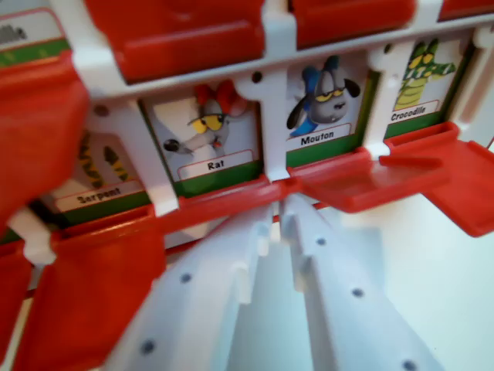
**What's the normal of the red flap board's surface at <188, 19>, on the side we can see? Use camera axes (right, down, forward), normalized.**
x=0.25, y=0.59, z=-0.77

